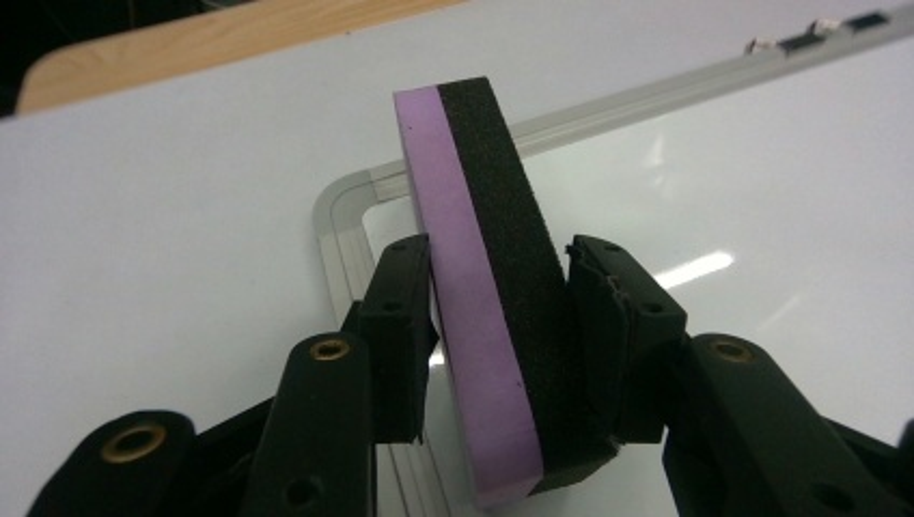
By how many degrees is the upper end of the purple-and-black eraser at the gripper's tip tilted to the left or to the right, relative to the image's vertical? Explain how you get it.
Ends: upper (443, 80); lower (547, 495)
Result: 14° left
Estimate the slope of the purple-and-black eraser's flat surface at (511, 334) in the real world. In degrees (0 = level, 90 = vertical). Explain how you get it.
Normal (right, down, forward): x=0.12, y=-0.46, z=-0.88
Up: x=-0.12, y=-0.52, z=-0.85
Result: 14°
